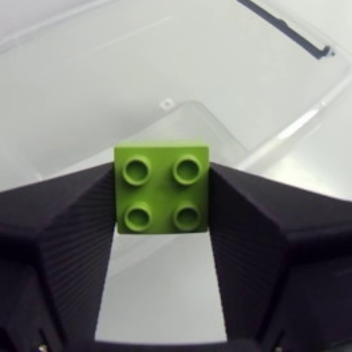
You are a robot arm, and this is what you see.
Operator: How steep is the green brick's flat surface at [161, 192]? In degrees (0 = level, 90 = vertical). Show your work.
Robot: Normal (right, down, forward): [0.06, 0.18, -0.98]
Up: [0.03, -0.43, -0.90]
Result: 36°
